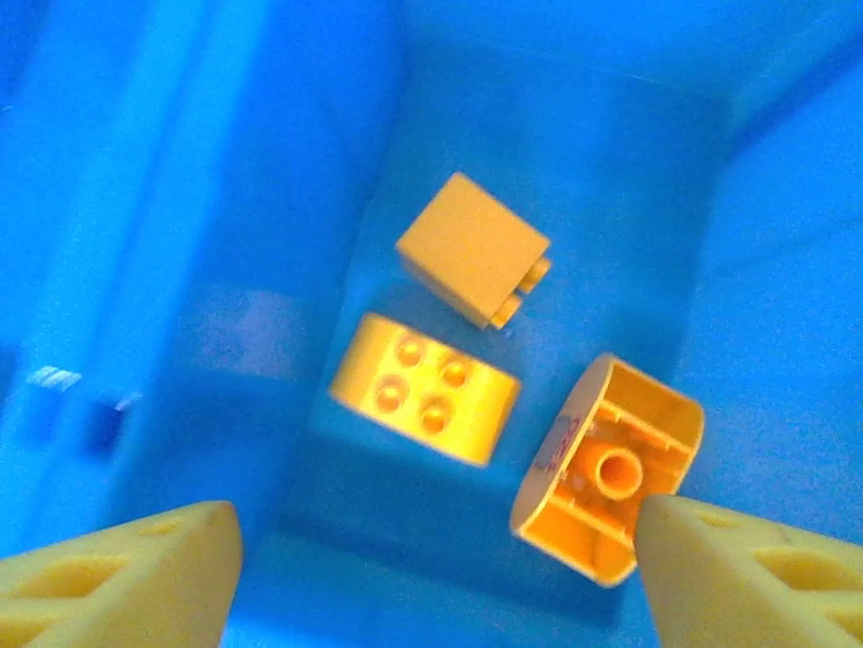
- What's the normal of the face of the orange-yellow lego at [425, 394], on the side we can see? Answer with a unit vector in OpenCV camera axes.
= x=-0.02, y=-0.09, z=-1.00
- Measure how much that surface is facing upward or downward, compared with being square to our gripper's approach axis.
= up by 31 deg
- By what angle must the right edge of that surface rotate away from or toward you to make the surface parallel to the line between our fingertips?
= turn it away from me by 1 deg
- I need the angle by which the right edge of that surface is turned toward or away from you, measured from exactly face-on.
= toward by 2 deg
